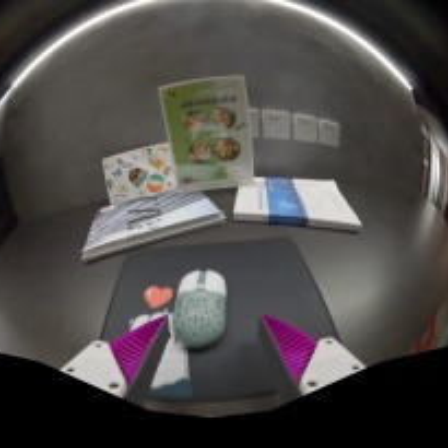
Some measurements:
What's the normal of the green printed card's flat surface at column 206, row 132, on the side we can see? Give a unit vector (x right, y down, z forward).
x=0.08, y=0.52, z=-0.85
